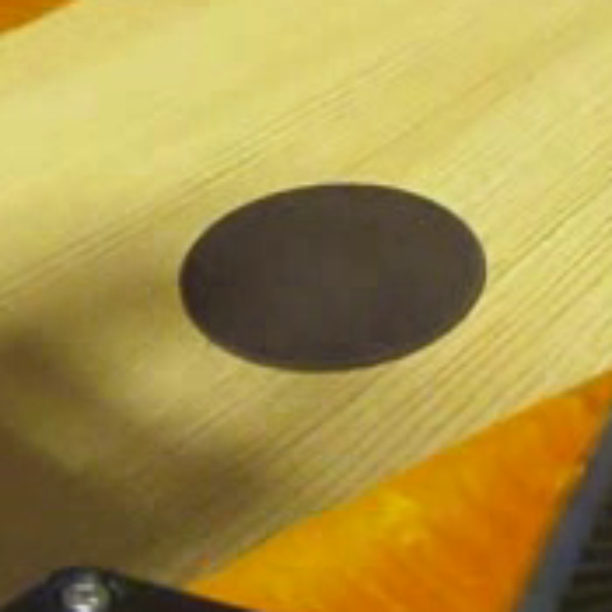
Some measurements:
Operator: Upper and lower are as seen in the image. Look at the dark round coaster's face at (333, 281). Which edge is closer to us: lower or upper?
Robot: lower
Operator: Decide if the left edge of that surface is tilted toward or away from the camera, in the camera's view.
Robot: away
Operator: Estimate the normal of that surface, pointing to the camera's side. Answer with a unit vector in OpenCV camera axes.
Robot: x=-0.22, y=-0.70, z=-0.67
